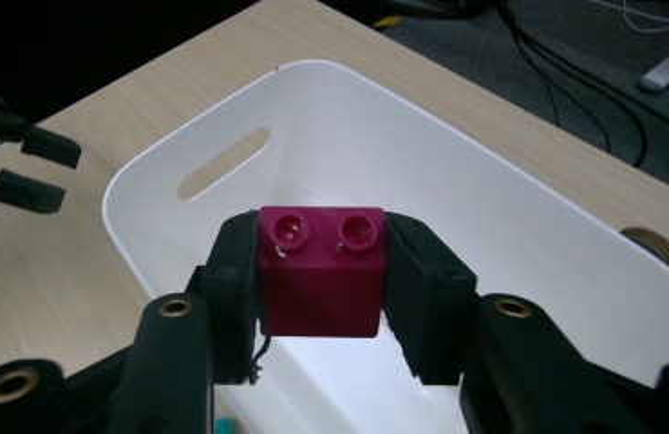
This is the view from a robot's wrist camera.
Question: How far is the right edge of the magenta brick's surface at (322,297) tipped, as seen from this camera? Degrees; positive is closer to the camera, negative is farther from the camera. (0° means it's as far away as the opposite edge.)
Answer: -2

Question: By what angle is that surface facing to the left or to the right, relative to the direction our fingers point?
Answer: 3° left.

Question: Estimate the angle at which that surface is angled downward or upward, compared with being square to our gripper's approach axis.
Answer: 12° down.

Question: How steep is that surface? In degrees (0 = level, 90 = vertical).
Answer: 62°.

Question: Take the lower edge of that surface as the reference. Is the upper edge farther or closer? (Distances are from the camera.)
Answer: Closer.

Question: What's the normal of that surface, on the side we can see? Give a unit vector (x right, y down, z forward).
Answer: (0.06, 0.50, -0.86)

